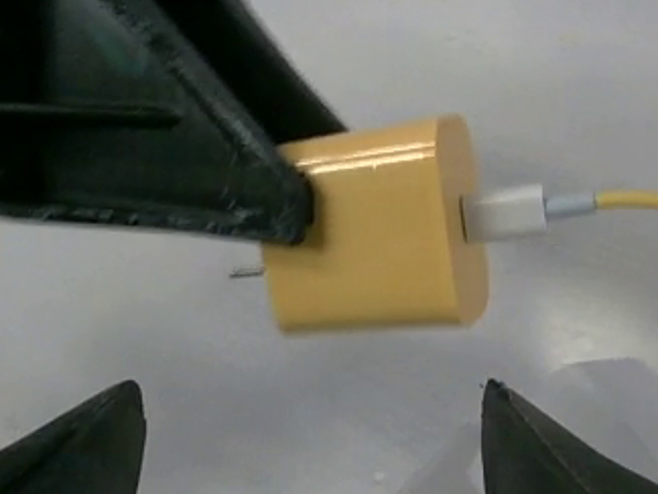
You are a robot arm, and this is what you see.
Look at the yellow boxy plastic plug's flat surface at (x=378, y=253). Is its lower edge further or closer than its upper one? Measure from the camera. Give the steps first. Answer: Normal (right, down, forward): x=-0.38, y=0.15, z=-0.91
Result: further
